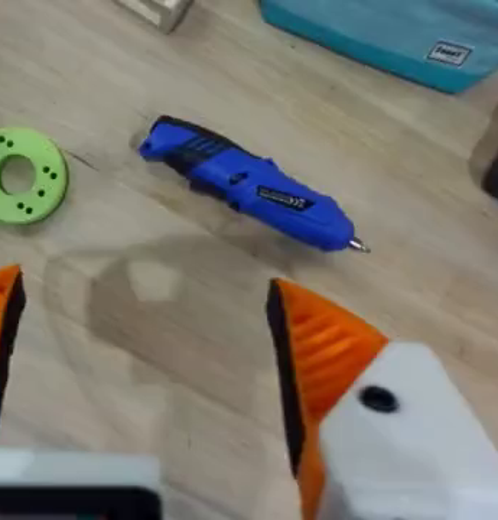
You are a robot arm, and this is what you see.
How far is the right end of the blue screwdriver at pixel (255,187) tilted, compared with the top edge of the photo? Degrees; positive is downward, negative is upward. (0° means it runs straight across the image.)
30
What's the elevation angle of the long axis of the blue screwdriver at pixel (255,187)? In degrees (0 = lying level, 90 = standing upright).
3 degrees
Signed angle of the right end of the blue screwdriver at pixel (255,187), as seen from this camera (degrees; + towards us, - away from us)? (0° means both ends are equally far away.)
-6
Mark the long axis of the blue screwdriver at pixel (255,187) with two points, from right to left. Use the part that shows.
(369,251) and (149,127)
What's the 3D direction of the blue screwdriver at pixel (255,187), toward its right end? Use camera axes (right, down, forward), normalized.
[0.85, 0.50, 0.16]
